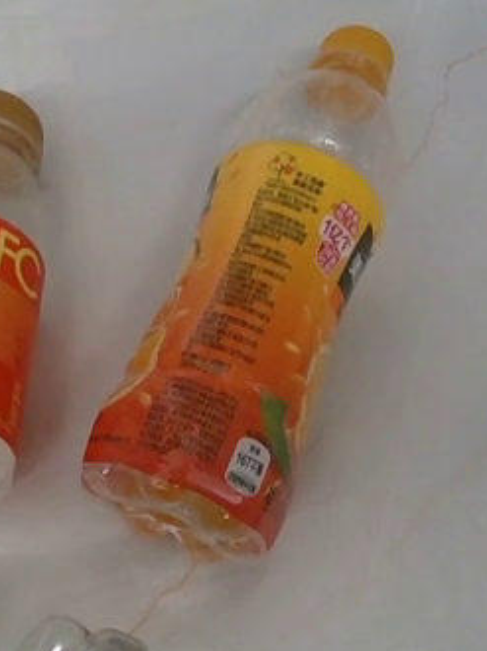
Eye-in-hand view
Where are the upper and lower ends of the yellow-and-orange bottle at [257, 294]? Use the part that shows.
[368, 28] and [156, 536]
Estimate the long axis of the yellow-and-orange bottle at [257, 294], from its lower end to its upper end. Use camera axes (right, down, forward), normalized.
(0.33, -0.80, 0.50)
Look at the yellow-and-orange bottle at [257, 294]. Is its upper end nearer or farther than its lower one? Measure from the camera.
farther
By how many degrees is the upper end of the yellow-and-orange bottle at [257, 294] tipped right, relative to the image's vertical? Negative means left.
23
